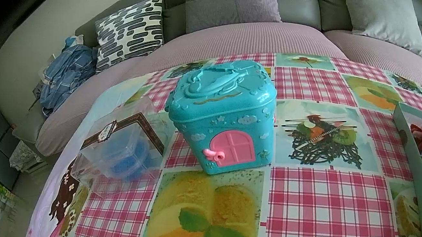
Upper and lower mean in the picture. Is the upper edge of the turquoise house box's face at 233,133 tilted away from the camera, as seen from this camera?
nope
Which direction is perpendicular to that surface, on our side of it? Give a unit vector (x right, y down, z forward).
x=0.01, y=0.65, z=-0.76
